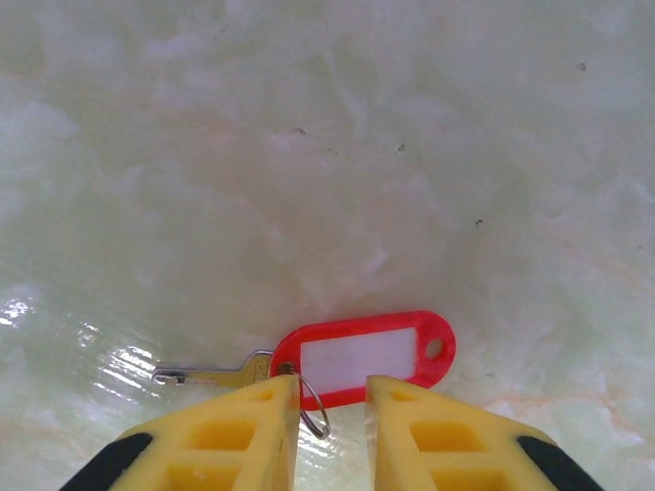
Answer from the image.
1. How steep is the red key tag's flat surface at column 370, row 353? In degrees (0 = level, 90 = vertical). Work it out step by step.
Normal (right, down, forward): x=0.19, y=0.19, z=-0.96
Up: x=0.17, y=0.16, z=-0.97
Result: 2 deg.
